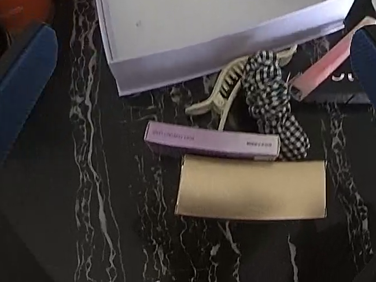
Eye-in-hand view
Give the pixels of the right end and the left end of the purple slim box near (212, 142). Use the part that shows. (280, 149) and (144, 130)
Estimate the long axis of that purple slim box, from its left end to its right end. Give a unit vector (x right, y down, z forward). [0.98, 0.17, -0.07]
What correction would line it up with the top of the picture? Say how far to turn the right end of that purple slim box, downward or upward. Turn it upward by 8 degrees
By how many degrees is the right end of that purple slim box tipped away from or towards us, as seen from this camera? 0 degrees
